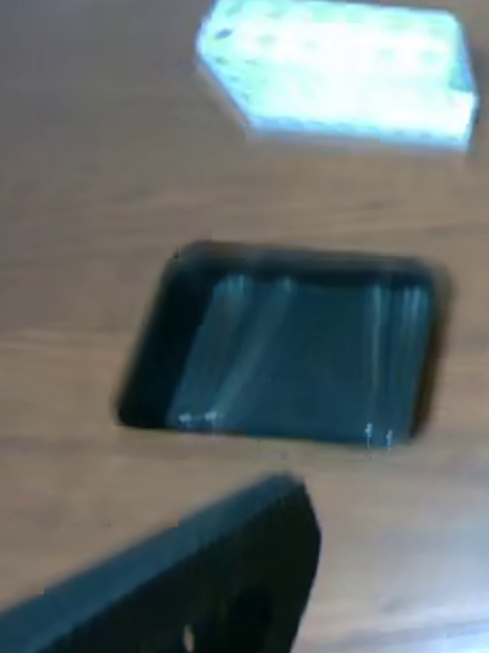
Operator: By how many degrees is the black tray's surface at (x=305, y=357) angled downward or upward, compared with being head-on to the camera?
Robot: upward by 21°
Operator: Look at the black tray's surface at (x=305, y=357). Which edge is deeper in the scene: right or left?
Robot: the left edge
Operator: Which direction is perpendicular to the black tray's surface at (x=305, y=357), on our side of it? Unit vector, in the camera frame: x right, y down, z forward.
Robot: [-0.42, -0.38, -0.83]
